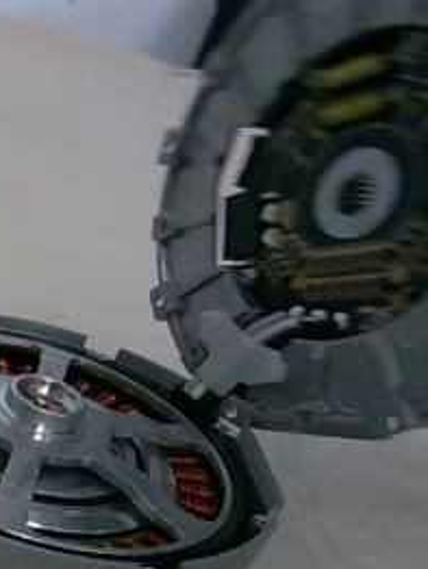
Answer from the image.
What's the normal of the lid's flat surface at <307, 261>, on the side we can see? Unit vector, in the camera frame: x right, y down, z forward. x=-0.49, y=-0.04, z=-0.87
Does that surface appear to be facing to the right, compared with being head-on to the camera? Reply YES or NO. NO
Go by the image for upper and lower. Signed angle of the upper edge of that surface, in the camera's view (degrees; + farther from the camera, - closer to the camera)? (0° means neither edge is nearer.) 4
